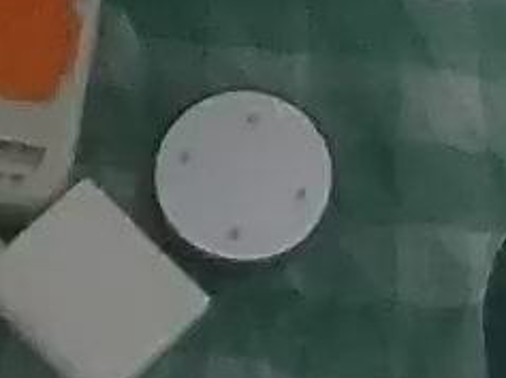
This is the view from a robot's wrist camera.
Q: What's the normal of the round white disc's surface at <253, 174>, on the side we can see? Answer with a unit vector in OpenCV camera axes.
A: [0.14, -0.21, -0.97]
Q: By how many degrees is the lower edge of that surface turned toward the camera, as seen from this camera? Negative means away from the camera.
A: 13
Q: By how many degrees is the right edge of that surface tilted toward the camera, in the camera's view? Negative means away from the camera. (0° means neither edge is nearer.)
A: -8
